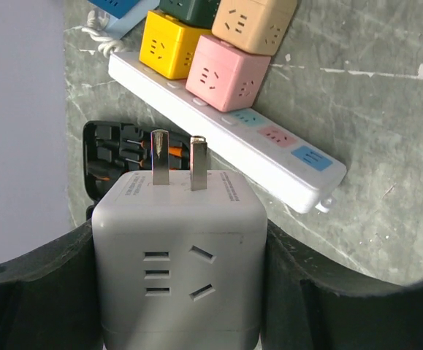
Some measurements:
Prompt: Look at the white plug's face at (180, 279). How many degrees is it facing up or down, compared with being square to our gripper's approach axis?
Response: 36° up

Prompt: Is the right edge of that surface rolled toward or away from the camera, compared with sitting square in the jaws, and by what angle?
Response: 2° away

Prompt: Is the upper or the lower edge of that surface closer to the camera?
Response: Upper

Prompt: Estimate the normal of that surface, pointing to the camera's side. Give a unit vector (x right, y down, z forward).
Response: [0.06, 0.26, -0.96]

